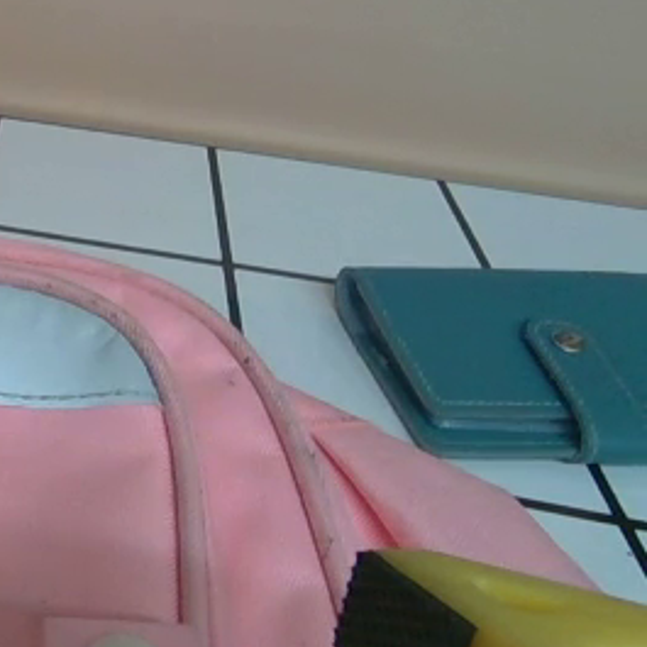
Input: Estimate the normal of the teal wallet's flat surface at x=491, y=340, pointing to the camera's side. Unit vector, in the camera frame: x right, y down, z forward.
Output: (0.28, -0.76, -0.59)
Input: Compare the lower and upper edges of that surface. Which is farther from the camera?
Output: Upper.
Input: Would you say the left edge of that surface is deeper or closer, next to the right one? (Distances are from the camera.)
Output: Closer.
